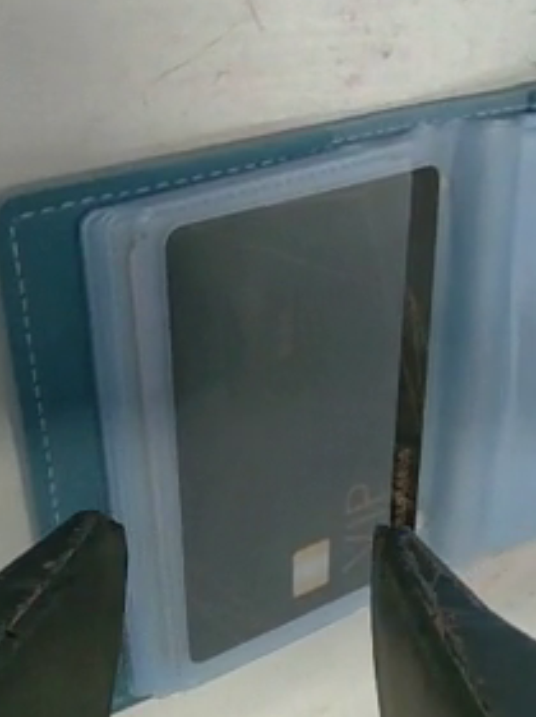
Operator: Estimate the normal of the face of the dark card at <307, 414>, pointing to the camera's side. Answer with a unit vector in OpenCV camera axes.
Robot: x=0.53, y=0.37, z=-0.76
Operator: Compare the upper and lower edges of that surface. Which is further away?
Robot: Lower
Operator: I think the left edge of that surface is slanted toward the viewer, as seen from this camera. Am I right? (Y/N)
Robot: Y
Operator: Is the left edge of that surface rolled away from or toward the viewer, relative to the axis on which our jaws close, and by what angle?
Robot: Toward by 33 degrees
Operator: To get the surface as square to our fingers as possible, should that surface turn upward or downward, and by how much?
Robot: Turn it down by 22 degrees
